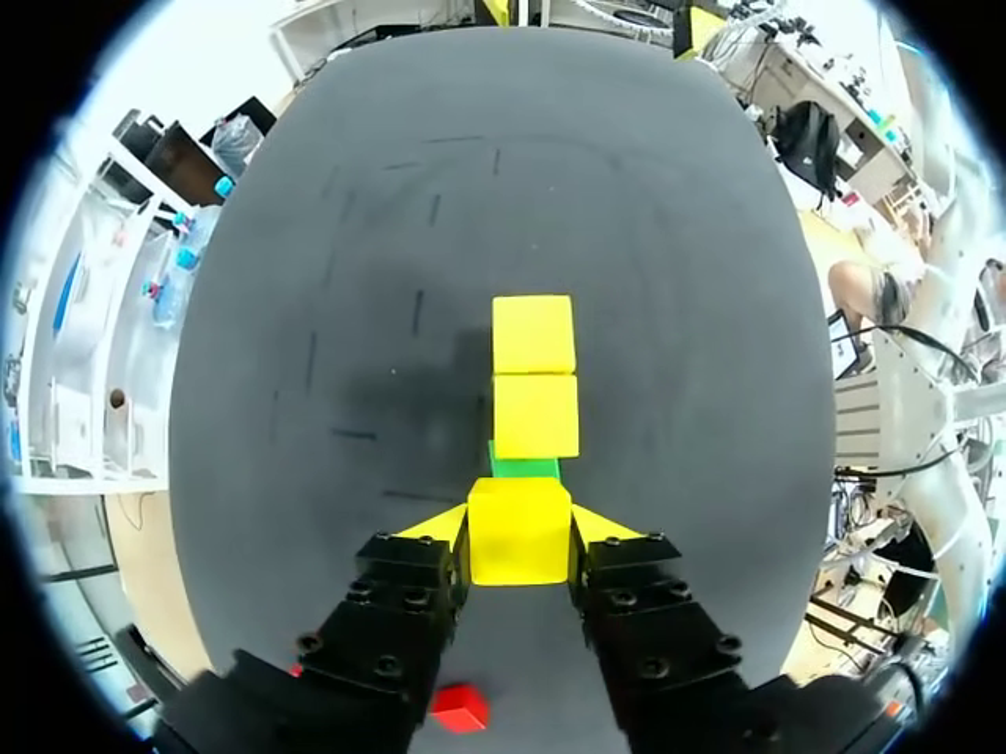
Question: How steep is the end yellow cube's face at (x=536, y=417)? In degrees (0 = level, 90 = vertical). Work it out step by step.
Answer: Normal (right, down, forward): [-0.03, -0.17, -0.99]
Up: [-0.04, -0.17, -0.98]
Result: 0 degrees.

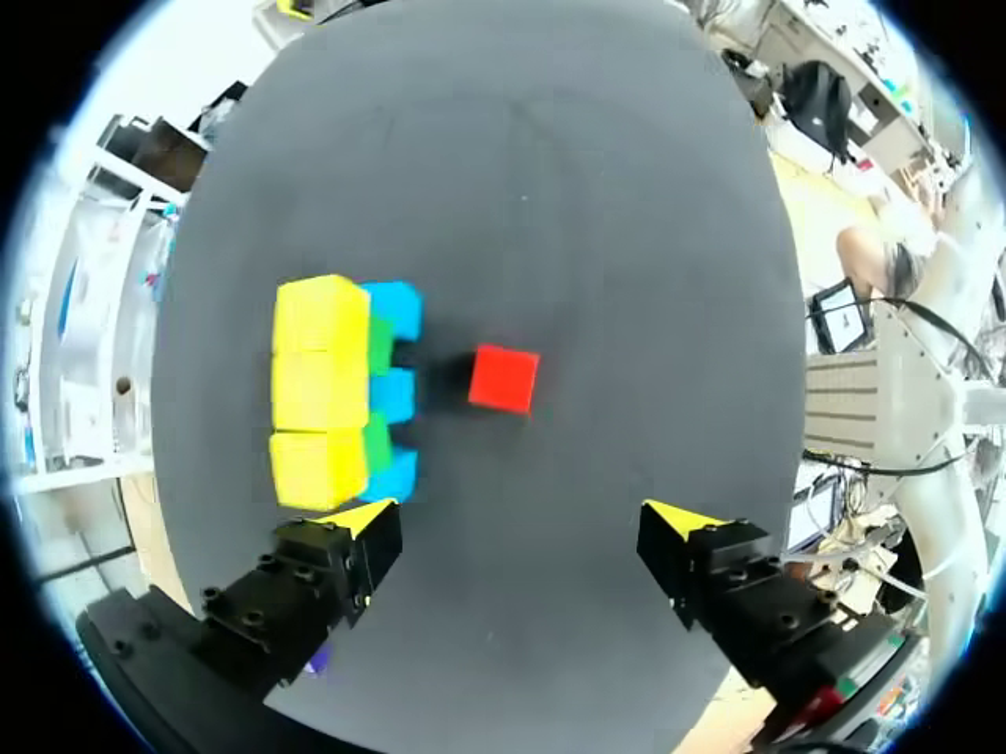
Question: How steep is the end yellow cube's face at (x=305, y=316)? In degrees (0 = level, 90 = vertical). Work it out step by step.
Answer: Normal (right, down, forward): [-0.07, -0.03, -1.00]
Up: [-0.08, -0.04, -1.00]
Result: 1 degree.

